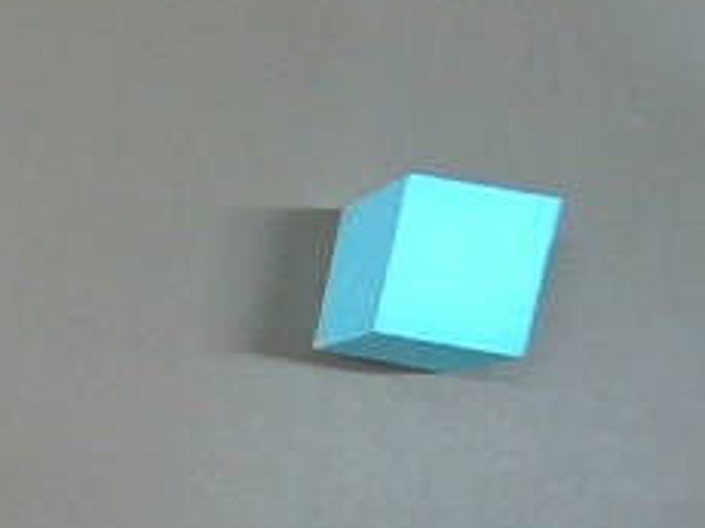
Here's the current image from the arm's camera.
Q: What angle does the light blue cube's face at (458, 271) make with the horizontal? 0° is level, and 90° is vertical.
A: 1 degree.
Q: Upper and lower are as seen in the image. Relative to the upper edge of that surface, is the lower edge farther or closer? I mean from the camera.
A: Closer.
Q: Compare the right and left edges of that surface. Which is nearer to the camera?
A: The left edge.
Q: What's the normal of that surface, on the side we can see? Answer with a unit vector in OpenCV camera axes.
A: x=0.40, y=-0.15, z=-0.90
